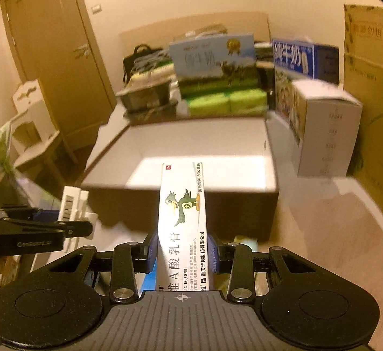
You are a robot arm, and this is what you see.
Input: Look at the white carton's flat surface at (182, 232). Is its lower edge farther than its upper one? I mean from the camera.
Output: nope
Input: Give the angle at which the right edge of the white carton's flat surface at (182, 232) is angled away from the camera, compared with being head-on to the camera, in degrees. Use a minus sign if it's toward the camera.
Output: -2
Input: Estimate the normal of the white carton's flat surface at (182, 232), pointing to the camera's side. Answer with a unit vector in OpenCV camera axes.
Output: x=0.00, y=-0.60, z=-0.80
